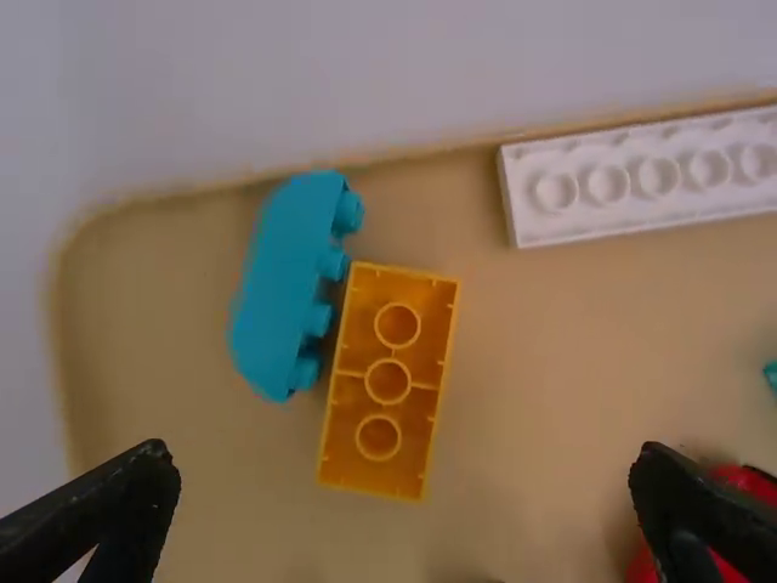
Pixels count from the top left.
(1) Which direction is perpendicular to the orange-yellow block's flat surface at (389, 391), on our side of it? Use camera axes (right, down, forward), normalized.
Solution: [-0.04, -0.04, -1.00]
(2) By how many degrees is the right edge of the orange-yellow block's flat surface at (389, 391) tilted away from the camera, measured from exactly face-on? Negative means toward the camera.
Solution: -2
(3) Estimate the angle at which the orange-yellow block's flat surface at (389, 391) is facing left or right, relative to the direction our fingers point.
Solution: Left by 1°.
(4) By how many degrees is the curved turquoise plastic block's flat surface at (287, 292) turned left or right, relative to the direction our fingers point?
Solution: 0°.
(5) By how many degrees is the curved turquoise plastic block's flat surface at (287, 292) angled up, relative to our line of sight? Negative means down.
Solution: 2
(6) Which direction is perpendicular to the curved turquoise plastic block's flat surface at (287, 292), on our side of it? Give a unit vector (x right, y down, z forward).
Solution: [-0.03, -0.03, -1.00]
